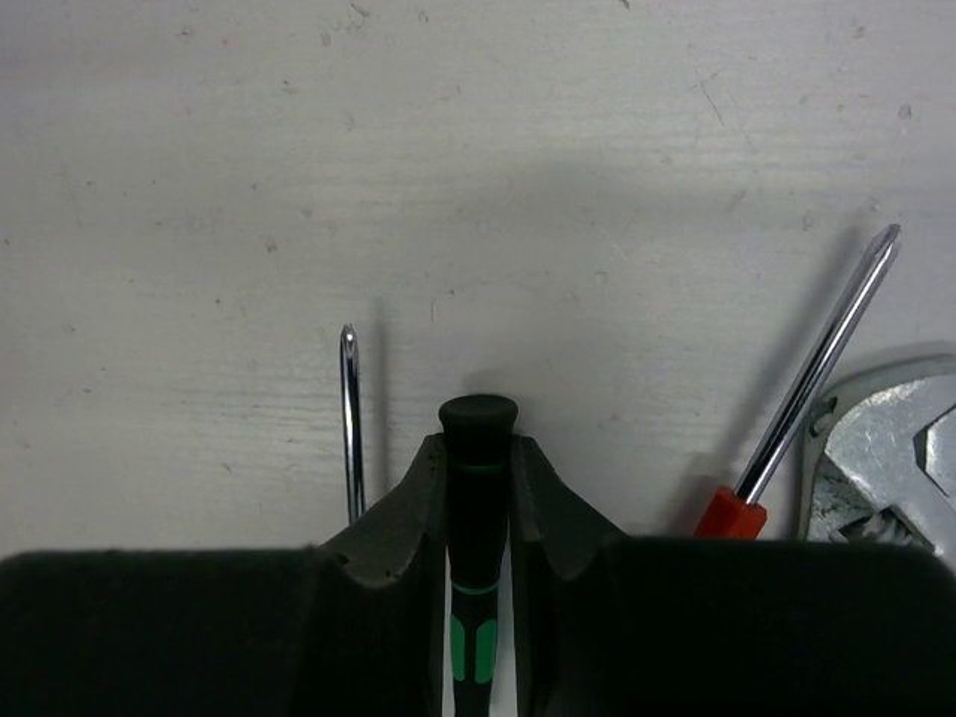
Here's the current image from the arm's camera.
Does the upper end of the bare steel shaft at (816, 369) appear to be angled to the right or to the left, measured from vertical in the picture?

right

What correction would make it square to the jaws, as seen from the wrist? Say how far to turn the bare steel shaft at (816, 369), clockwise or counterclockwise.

turn it 31 deg CCW

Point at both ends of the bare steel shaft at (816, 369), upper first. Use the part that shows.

(897, 225) and (742, 499)

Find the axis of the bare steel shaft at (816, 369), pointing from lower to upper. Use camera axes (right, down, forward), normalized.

(0.42, -0.89, -0.15)

